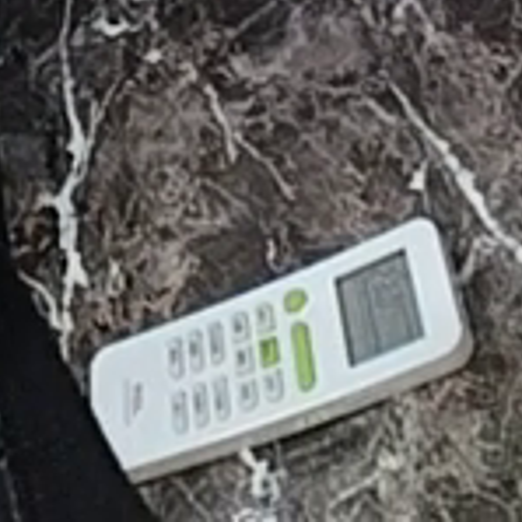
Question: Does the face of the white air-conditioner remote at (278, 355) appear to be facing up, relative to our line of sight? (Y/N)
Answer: Y

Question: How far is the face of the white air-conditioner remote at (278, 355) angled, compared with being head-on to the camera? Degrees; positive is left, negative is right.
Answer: 27

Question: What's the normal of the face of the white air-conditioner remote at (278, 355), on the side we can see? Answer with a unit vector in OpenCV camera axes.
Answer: x=-0.44, y=-0.43, z=-0.79

